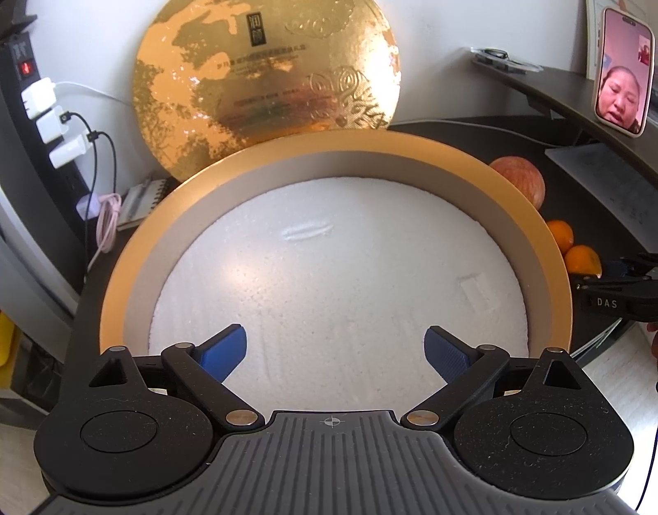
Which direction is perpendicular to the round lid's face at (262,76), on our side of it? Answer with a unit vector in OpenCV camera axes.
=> [0.19, 0.47, -0.86]
